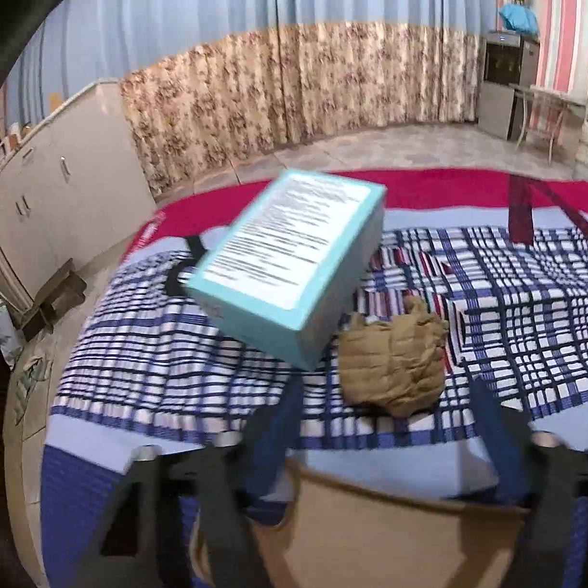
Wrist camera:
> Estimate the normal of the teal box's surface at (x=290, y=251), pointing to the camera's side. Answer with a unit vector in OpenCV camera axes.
(-0.18, -0.58, -0.80)
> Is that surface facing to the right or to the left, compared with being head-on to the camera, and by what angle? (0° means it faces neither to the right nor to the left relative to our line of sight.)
14° left
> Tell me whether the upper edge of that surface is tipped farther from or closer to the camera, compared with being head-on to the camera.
farther
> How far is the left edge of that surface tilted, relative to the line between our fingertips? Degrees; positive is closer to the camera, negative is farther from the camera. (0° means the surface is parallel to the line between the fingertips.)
3
